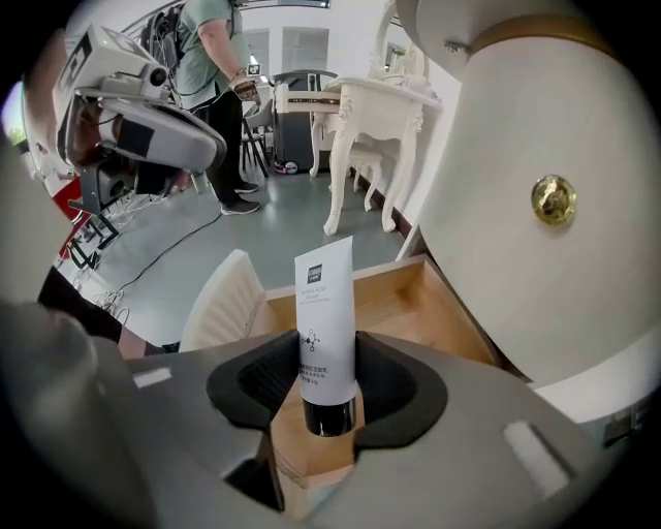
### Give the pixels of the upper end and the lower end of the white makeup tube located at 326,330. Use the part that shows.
326,237 and 327,436

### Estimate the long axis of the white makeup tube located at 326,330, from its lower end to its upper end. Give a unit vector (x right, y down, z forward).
[-0.01, -0.97, 0.26]

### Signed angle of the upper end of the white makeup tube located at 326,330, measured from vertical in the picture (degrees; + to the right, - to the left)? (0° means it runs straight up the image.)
0

